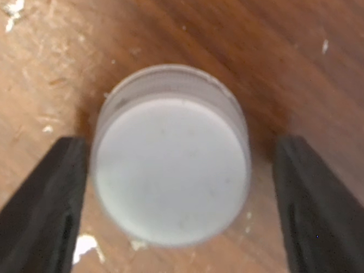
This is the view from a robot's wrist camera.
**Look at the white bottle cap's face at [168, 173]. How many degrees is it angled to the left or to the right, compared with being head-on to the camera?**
0 deg.

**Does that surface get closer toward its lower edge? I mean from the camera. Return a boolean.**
False

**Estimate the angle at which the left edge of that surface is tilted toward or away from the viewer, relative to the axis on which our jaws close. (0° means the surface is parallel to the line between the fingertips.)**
0 deg.

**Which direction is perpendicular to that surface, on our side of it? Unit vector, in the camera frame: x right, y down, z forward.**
[0.03, 0.52, -0.85]

